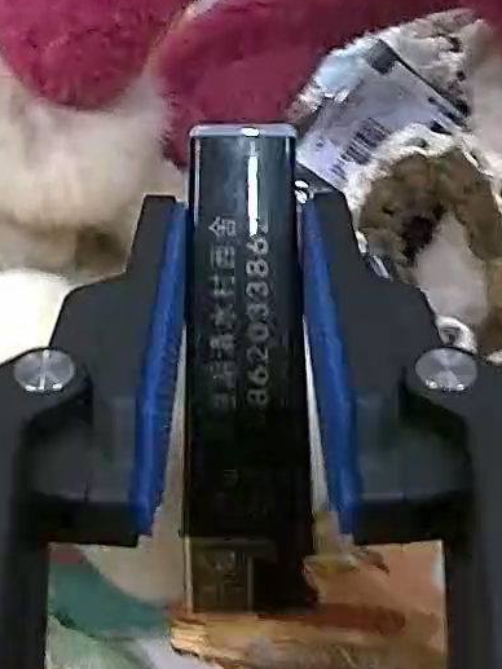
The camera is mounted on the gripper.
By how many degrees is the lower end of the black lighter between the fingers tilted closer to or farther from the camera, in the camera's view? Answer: Closer to the camera by 6°
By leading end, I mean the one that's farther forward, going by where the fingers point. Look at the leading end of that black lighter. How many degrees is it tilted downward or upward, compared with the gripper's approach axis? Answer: Upward by 43°
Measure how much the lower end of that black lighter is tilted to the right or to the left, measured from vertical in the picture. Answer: To the right by 2°
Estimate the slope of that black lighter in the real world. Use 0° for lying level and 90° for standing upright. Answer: 13°
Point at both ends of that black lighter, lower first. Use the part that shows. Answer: (x=255, y=612) and (x=240, y=127)
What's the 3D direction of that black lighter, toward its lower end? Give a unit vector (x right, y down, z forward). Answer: [0.03, 0.99, -0.14]
